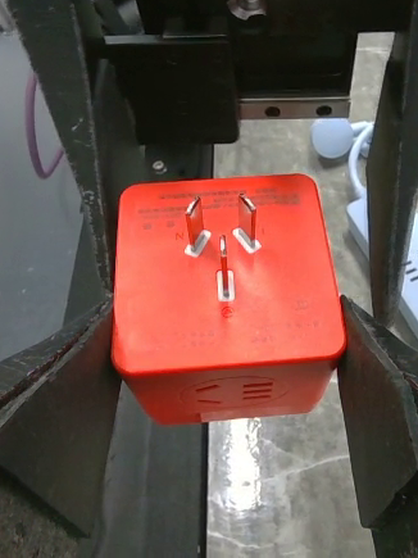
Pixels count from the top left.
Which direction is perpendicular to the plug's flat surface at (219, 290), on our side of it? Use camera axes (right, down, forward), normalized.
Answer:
[-0.07, -0.48, -0.87]
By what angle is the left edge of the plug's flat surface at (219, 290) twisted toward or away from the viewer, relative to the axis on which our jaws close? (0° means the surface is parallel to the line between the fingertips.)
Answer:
0 degrees
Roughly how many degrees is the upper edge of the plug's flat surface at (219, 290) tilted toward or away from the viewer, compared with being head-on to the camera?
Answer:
away by 28 degrees
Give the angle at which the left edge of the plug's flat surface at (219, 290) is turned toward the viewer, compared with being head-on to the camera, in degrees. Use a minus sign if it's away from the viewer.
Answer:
-3
